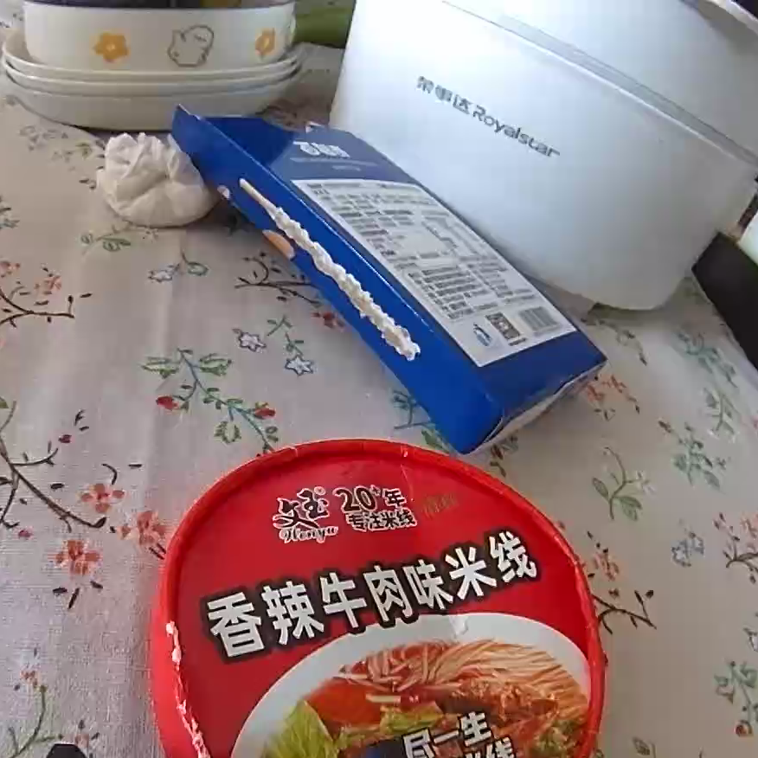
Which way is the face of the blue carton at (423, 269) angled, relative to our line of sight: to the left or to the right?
To the right.
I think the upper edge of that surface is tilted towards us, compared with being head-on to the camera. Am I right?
No.
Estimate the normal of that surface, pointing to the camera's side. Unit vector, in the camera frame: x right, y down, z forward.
x=0.45, y=-0.65, z=-0.61
